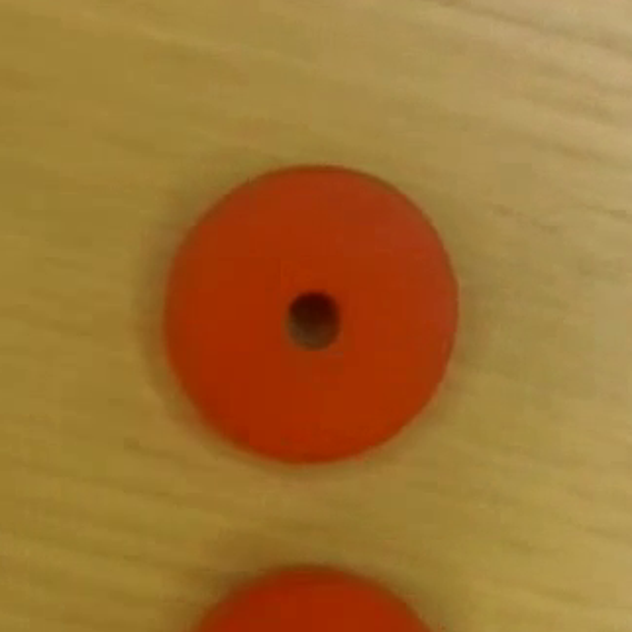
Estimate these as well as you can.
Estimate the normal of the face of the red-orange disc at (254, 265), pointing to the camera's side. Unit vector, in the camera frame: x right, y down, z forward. x=0.15, y=0.00, z=-0.99
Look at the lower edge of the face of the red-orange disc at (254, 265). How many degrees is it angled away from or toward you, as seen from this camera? toward by 2 deg
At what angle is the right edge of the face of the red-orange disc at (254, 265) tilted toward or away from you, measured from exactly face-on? away by 6 deg
